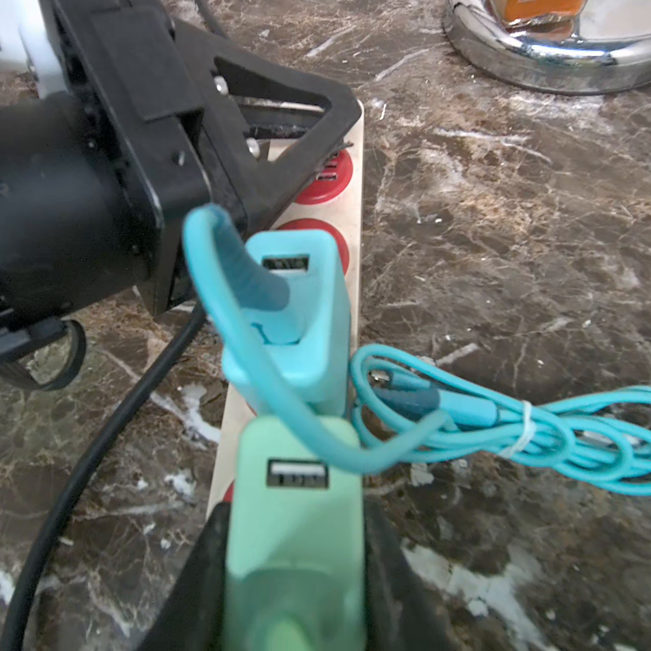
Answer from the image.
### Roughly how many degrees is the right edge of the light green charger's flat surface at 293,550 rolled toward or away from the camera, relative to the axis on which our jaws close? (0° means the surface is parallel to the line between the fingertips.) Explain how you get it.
Normal (right, down, forward): x=0.05, y=-0.29, z=-0.95
Line between the fingertips: x=1.00, y=0.01, z=0.08
Result: Toward by 2°

